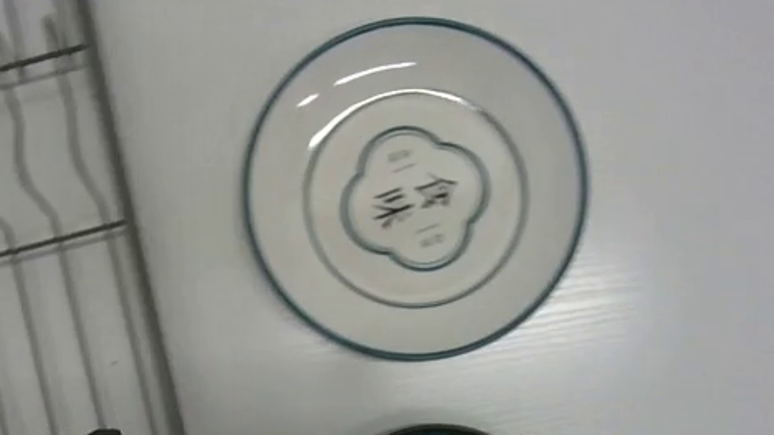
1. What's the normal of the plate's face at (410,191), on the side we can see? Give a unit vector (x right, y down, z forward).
[0.05, -0.21, -0.98]
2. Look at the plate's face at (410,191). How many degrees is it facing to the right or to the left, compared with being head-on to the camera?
Right by 5°
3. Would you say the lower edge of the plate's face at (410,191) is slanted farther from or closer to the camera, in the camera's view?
Closer
